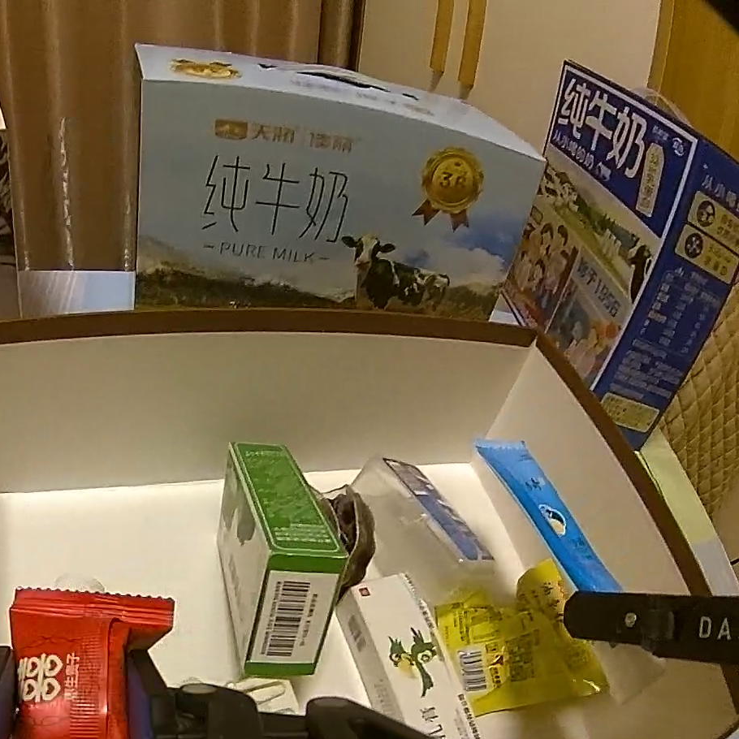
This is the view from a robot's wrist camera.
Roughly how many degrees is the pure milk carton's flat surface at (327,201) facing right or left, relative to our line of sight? right by 17°
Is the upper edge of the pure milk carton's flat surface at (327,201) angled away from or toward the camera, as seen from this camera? toward
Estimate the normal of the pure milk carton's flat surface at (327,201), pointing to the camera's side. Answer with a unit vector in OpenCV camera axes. (0.28, 0.62, -0.73)
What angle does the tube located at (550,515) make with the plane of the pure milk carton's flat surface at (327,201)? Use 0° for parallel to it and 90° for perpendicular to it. 75°
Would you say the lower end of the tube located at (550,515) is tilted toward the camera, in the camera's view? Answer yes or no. yes
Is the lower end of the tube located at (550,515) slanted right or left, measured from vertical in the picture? right
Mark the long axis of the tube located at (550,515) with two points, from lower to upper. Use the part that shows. (604,605) and (488,430)
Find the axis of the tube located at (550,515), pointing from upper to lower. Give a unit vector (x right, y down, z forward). (0.51, 0.61, -0.61)
